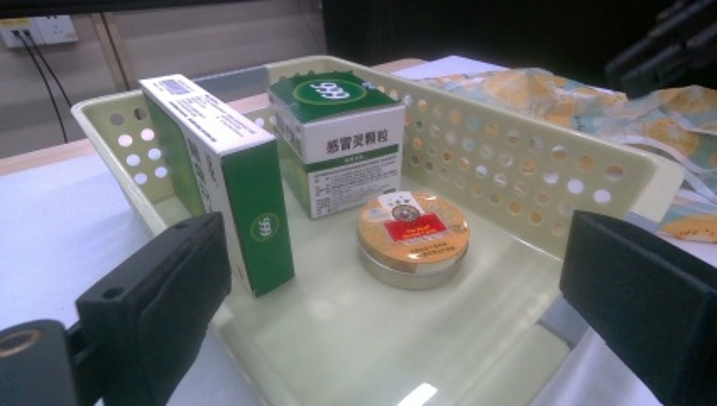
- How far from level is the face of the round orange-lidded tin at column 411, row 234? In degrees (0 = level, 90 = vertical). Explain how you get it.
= Normal (right, down, forward): [0.00, -0.79, -0.61]
Up: [0.00, -0.80, -0.60]
Result: 1°
